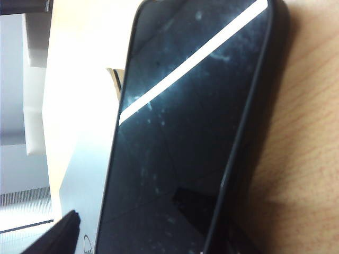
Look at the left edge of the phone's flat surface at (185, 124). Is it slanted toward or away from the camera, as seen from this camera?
away

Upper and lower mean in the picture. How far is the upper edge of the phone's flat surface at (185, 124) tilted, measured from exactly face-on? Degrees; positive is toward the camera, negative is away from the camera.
-2

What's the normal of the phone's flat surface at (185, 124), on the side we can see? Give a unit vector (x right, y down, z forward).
x=-0.77, y=-0.01, z=-0.64

